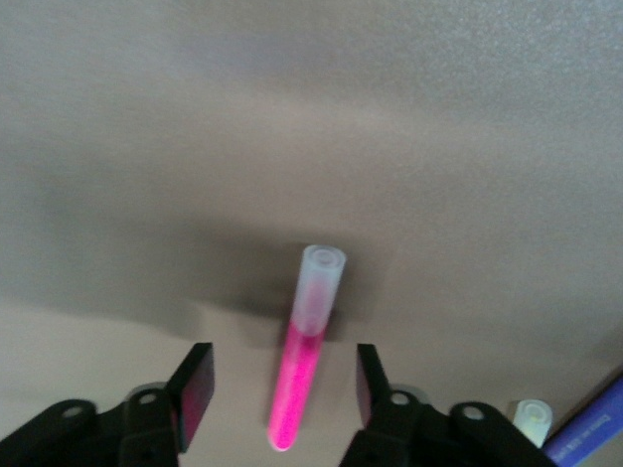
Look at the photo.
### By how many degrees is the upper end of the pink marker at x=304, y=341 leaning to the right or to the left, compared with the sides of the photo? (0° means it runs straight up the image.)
right by 13°

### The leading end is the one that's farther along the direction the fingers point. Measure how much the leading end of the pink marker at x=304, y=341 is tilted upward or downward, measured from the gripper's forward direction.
down by 63°

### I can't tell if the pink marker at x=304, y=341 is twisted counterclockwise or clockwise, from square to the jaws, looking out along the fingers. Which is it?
CW

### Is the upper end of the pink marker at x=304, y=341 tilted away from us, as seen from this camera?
no

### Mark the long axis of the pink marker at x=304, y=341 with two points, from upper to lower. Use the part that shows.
x=327, y=246 and x=278, y=450

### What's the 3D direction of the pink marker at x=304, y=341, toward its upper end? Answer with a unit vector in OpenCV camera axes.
(0.18, -0.84, -0.52)

